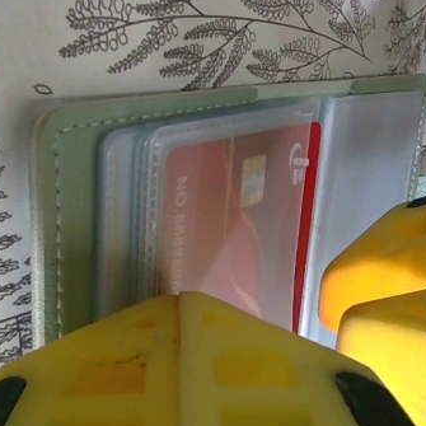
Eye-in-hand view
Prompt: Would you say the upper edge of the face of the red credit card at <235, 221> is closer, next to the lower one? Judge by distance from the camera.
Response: Yes.

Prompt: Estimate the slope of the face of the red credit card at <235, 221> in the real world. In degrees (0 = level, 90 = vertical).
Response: 2 deg.

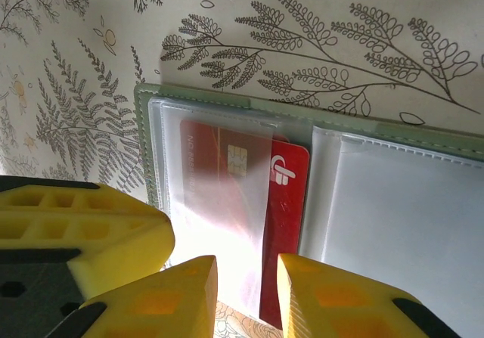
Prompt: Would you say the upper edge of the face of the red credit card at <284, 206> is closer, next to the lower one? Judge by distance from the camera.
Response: Yes.

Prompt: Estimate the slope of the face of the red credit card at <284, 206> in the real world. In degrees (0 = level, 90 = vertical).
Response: 2 deg.

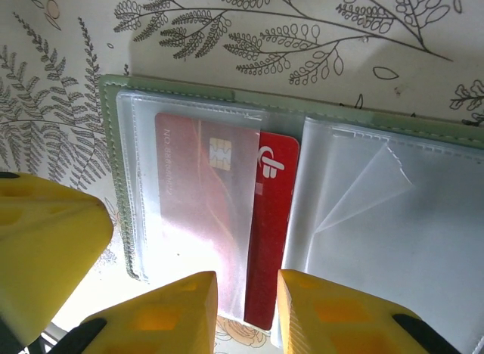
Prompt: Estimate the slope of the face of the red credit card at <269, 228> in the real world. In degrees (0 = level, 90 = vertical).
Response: 1 deg.

